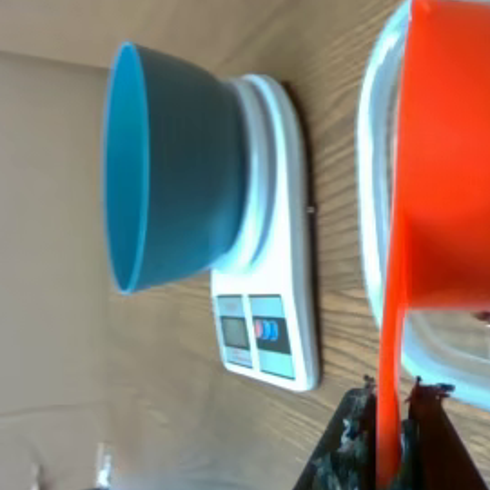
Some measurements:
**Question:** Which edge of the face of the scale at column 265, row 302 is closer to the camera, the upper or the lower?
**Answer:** Upper.

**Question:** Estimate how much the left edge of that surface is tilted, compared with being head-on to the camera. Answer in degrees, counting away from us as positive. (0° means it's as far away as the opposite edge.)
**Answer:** 68

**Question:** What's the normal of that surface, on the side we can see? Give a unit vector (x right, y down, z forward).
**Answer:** [-0.93, 0.12, -0.35]

